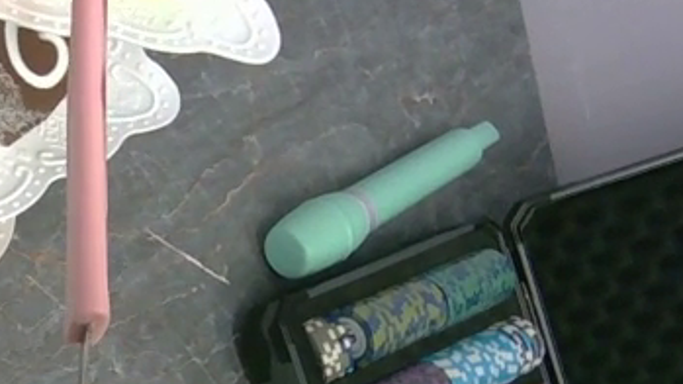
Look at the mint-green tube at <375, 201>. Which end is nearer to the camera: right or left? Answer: left
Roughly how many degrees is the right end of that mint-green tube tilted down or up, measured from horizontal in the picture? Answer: up by 30 degrees
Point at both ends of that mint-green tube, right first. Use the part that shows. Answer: <496, 130> and <269, 263>
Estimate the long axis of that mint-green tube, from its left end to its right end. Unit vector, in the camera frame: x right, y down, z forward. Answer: [0.54, -0.30, 0.78]
